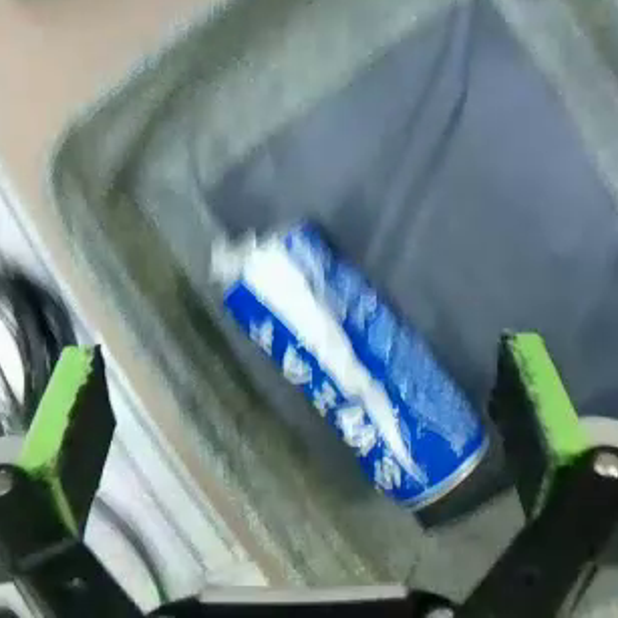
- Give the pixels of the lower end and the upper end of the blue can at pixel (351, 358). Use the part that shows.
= (459, 483) and (245, 231)
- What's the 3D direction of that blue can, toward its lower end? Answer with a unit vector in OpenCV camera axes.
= x=0.64, y=0.76, z=0.10
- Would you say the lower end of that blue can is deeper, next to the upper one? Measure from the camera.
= Yes
